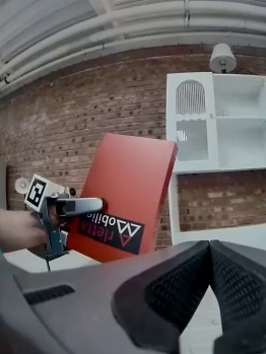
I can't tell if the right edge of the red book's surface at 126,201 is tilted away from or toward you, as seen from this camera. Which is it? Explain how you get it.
Normal (right, down, forward): [-0.42, -0.31, -0.86]
Result: toward
